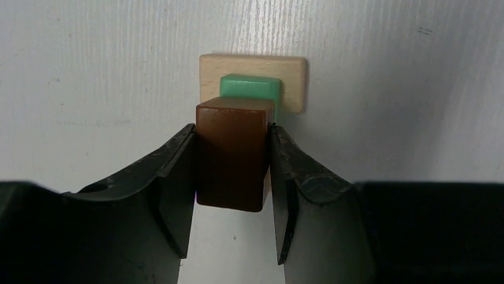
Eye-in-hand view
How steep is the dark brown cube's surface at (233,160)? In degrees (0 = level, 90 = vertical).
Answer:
7°
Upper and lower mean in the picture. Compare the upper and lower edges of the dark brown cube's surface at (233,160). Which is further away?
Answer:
lower
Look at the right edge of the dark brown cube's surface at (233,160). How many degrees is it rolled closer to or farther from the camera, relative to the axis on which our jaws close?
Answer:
closer by 8°
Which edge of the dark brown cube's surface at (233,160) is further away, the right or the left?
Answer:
left
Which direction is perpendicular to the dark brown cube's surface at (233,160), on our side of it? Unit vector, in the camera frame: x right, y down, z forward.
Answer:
(-0.14, 0.24, -0.96)
